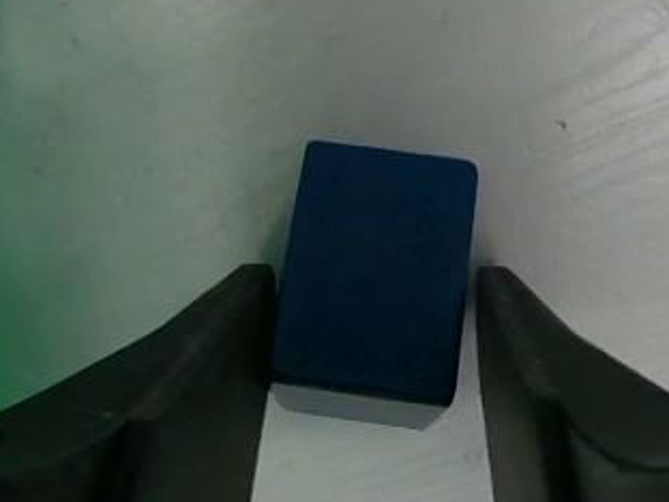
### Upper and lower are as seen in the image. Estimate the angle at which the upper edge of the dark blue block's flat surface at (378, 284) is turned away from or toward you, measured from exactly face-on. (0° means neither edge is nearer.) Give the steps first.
Normal (right, down, forward): [-0.05, -0.09, -0.99]
Result: Away from me by 3 deg.

